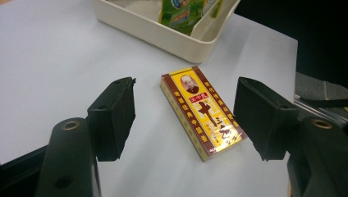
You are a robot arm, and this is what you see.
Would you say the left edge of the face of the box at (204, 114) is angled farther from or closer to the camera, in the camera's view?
closer
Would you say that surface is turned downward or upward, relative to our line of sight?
up
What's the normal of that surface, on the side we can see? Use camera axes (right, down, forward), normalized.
x=0.17, y=-0.57, z=-0.81
